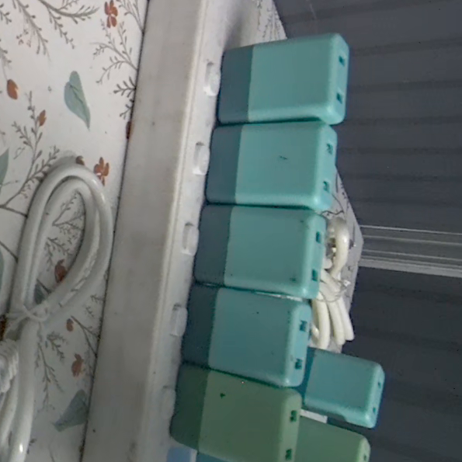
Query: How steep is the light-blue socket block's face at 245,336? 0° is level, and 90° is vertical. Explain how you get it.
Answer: Normal (right, down, forward): x=-0.27, y=-0.12, z=-0.96
Up: x=0.96, y=0.09, z=-0.28
Result: 90°
